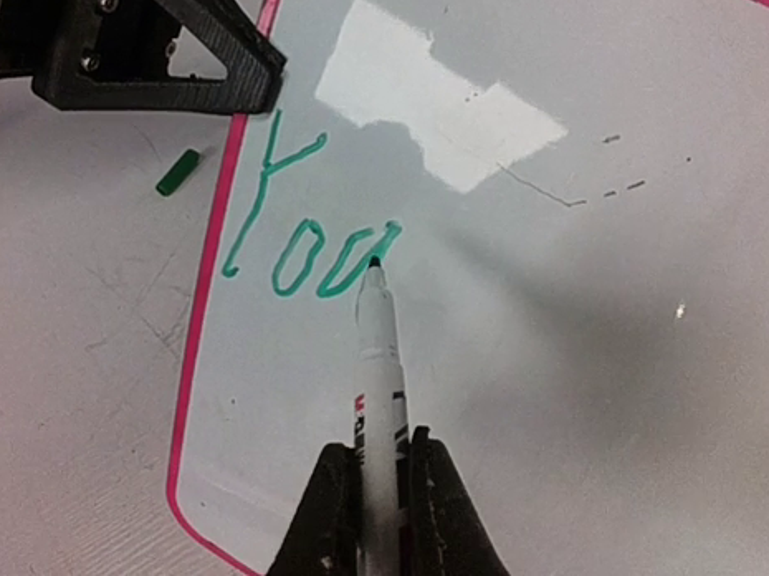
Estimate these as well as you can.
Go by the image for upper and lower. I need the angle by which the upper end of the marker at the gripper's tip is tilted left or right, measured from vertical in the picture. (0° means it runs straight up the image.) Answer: 1° left.
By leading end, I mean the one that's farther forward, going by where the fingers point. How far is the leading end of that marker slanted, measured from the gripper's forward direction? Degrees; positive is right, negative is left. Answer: -1
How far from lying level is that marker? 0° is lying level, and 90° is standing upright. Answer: 28°.
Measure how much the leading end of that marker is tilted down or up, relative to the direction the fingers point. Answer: 4° down.
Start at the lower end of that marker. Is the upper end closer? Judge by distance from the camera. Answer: No.
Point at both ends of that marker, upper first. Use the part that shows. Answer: <377, 257> and <384, 575>
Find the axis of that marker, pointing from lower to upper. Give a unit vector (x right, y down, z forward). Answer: (-0.02, -0.54, 0.84)
